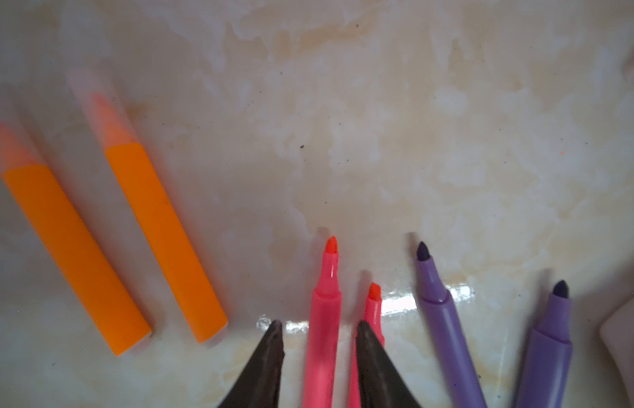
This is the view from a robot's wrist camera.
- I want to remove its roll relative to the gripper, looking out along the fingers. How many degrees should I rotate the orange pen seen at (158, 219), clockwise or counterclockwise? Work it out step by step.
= Ends: upper (84, 69); lower (217, 340)
Axis, lower to upper (right, down, forward): x=-0.44, y=-0.90, z=-0.04
Fingers: x=-0.01, y=-0.45, z=0.89
Result: turn it 28° CW
